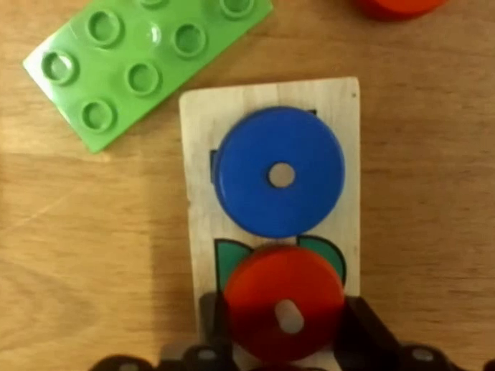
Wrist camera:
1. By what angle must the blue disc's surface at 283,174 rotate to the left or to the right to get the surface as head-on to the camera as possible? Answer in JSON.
{"turn": "left", "degrees": 8}
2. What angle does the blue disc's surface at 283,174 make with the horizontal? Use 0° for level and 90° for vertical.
4°
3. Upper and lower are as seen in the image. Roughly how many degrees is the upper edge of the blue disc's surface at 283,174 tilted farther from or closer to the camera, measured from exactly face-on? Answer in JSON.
{"direction": "closer", "degrees": 3}
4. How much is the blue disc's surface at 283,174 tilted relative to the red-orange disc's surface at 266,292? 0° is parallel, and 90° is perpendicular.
2°
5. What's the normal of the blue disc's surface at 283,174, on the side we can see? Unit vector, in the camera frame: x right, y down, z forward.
x=0.08, y=0.06, z=-1.00
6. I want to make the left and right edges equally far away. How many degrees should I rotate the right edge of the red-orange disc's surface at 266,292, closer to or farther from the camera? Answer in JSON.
{"turn": "closer", "degrees": 8}
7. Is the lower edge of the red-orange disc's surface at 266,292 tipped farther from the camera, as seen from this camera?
yes
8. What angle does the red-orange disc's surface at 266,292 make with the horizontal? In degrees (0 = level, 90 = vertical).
2°
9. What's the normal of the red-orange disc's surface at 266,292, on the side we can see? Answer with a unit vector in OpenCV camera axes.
x=0.11, y=0.09, z=-0.99
